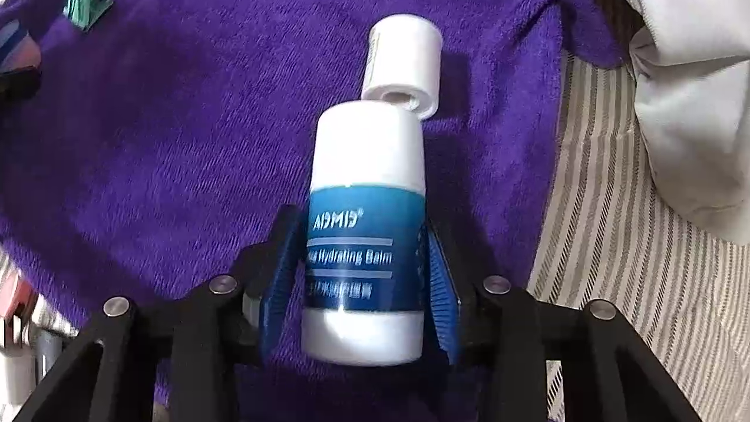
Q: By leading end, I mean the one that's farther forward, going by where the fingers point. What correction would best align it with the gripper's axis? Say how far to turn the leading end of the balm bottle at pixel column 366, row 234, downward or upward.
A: Turn it 49 deg downward.
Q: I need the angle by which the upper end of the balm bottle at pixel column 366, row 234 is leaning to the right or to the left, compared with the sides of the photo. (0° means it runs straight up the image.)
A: 2 deg to the right.
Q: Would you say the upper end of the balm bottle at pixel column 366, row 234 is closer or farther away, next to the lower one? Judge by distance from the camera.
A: Farther away.
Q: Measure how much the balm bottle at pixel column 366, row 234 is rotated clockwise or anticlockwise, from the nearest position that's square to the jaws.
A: 2 deg clockwise.
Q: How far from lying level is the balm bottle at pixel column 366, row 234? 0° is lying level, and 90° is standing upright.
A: 0 deg.
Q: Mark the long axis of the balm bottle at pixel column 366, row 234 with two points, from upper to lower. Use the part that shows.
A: column 369, row 101 and column 362, row 365
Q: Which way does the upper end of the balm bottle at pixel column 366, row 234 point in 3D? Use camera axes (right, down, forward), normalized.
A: [0.02, -0.98, 0.21]
